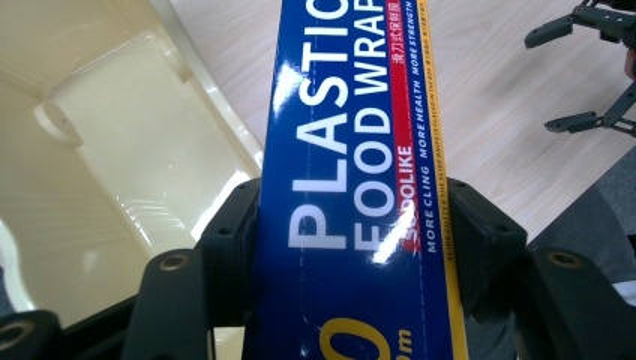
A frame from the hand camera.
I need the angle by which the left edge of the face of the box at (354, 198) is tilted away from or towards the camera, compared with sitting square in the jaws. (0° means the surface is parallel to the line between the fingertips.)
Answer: away from the camera by 1°
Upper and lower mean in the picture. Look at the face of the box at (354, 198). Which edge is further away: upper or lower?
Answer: the upper edge
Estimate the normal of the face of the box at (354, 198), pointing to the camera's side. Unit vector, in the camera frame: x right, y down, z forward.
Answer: x=-0.02, y=-0.37, z=-0.93
